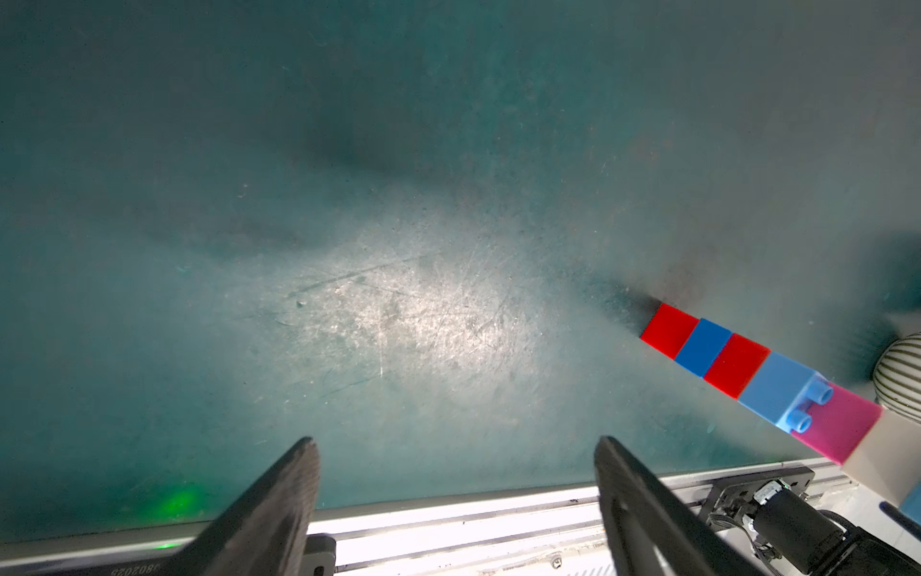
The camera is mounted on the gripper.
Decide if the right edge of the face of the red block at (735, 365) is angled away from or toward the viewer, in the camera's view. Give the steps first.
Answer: Normal (right, down, forward): (-0.87, -0.29, -0.41)
Result: toward
